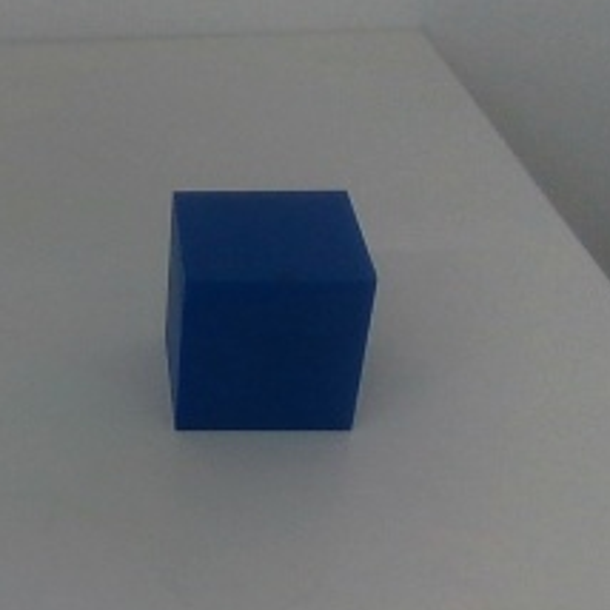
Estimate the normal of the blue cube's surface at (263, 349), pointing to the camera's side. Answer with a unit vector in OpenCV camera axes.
(0.16, 0.53, -0.83)
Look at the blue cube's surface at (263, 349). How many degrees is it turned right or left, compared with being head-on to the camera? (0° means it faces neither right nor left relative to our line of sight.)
right by 9 deg
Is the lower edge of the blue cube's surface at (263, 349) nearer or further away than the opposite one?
further away
